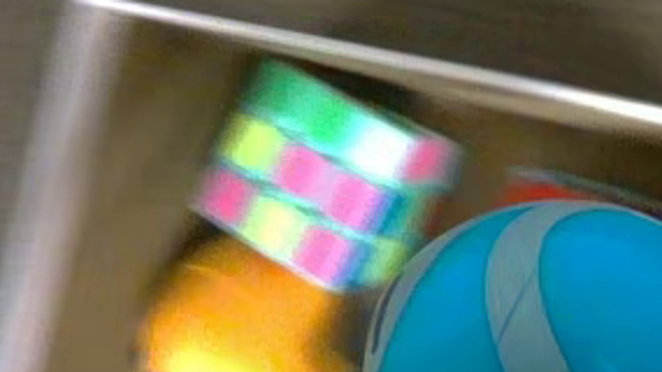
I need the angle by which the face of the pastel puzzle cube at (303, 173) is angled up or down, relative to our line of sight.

Up by 2 degrees.

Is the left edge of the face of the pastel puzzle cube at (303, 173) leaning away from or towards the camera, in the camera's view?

Away from the camera.

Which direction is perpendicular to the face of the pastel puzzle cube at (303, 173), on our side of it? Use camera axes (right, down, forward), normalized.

[-0.46, -0.01, -0.89]

